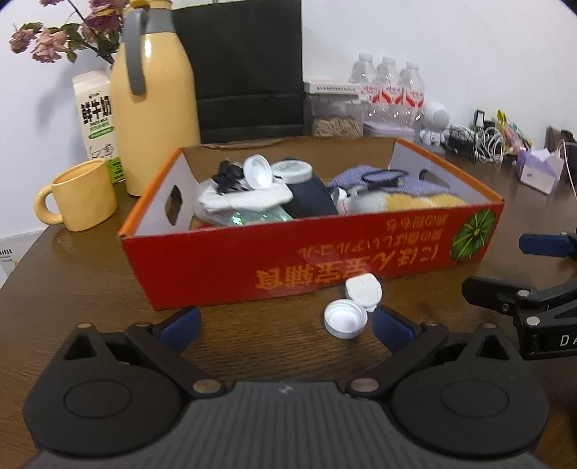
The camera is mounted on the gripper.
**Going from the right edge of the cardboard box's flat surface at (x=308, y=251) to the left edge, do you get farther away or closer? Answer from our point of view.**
Closer.

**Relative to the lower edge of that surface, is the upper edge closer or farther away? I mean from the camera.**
Closer.

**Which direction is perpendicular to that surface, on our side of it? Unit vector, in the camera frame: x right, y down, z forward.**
[0.18, 0.58, -0.80]

